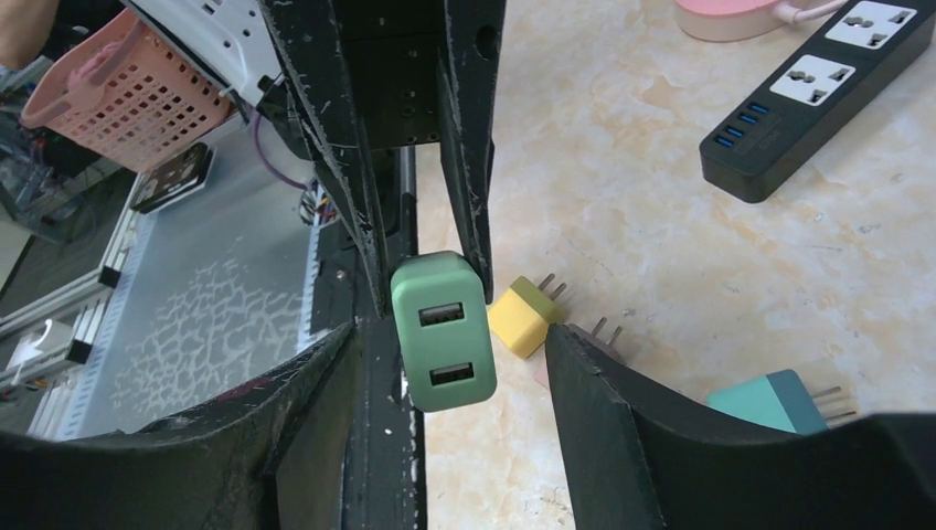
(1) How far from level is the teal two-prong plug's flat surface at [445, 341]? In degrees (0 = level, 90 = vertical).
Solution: 51°
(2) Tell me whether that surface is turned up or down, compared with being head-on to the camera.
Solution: Down
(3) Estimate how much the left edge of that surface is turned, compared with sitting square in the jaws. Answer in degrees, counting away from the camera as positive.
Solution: -5
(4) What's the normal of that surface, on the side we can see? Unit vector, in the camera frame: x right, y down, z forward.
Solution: (0.10, 0.14, -0.98)
